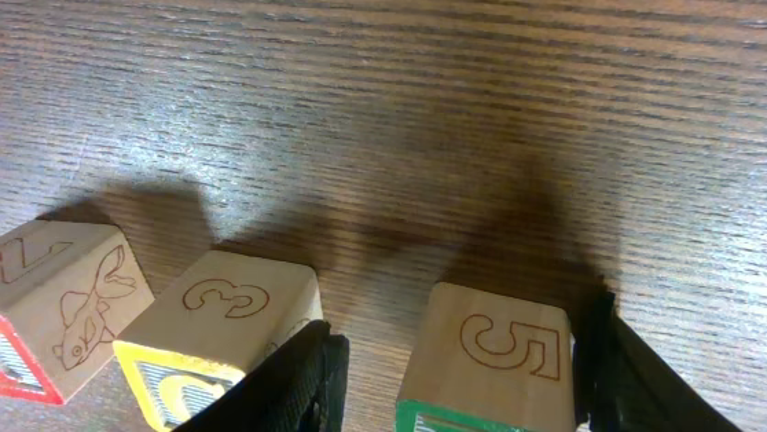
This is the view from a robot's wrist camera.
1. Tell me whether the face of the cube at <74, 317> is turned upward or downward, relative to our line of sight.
down
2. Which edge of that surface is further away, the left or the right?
right
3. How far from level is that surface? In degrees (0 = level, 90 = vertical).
90 degrees
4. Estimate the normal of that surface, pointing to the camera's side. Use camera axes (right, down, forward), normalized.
x=0.94, y=0.07, z=-0.32
